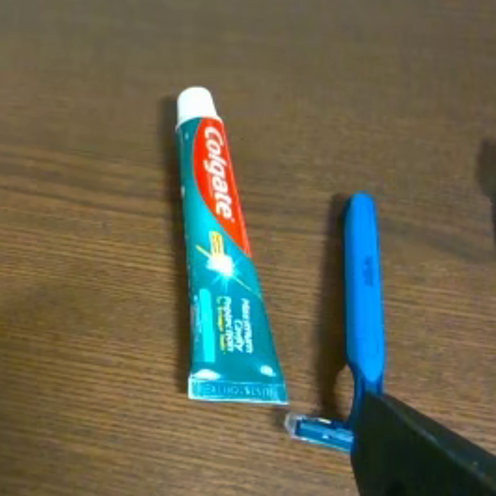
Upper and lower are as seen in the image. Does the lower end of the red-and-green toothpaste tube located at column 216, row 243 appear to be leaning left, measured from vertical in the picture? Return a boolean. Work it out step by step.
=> Ends: lower column 240, row 406; upper column 192, row 87
Result: false
